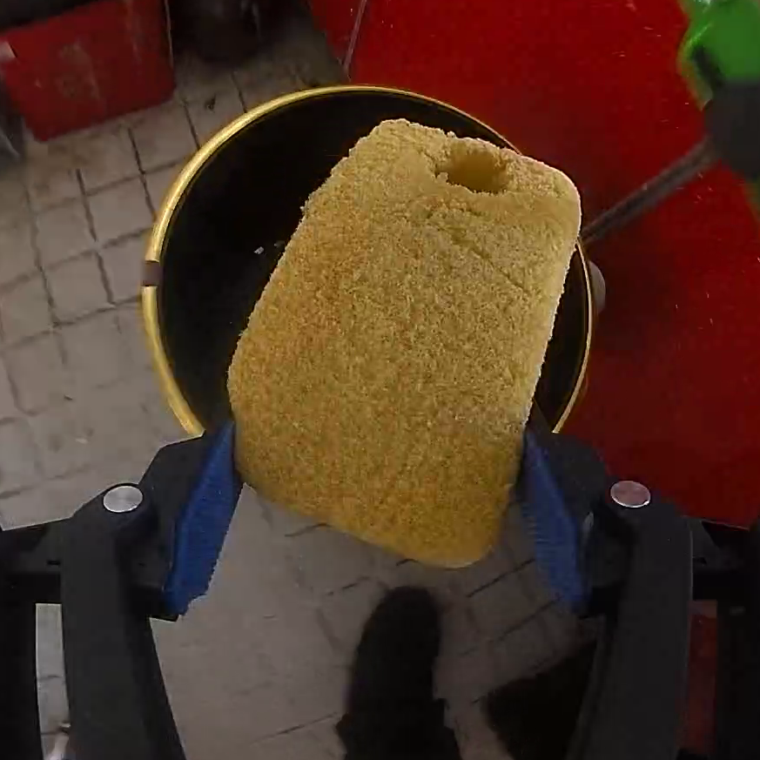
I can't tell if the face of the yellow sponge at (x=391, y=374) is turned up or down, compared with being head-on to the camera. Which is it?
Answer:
up
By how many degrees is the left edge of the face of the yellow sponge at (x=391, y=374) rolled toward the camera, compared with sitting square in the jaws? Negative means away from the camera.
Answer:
-7
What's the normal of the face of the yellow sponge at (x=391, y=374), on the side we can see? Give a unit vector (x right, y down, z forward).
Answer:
[-0.09, -0.24, -0.97]
